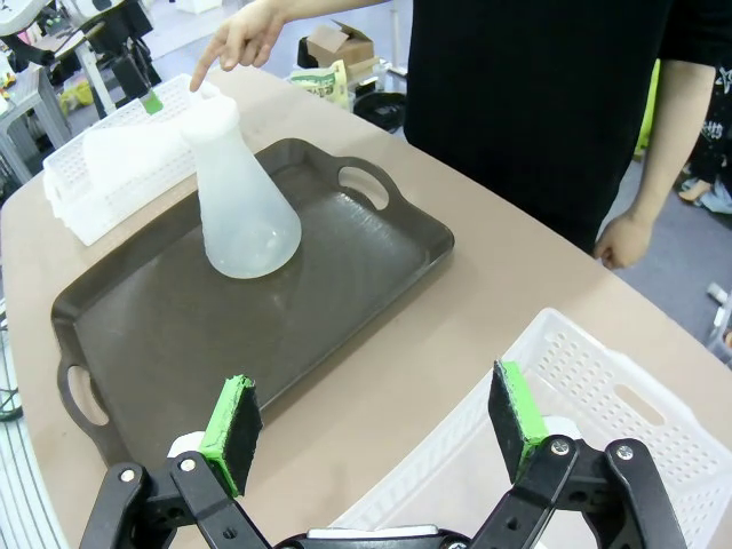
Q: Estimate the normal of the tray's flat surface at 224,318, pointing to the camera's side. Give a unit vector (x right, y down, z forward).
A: x=-0.07, y=-0.60, z=-0.80
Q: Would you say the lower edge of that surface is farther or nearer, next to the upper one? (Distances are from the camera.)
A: Nearer
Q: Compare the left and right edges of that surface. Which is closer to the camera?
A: Right
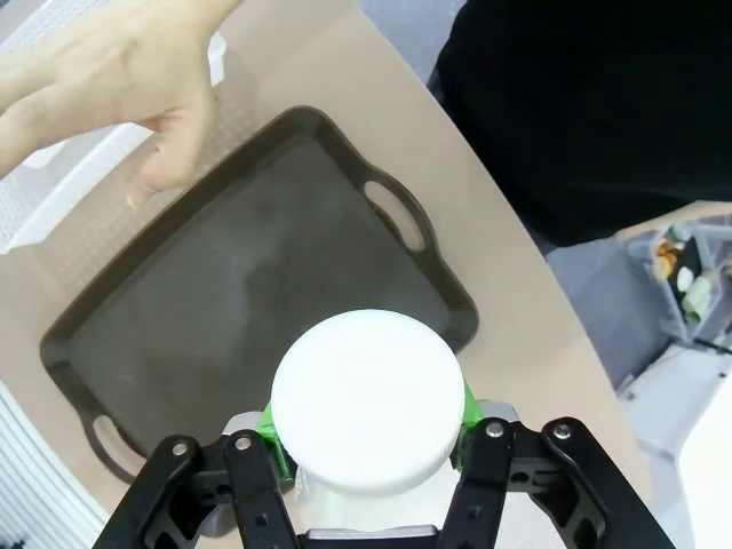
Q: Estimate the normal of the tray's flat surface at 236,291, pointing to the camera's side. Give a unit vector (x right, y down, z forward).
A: x=0.16, y=0.06, z=-0.99
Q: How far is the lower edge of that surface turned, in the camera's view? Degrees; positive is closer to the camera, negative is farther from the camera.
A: -6
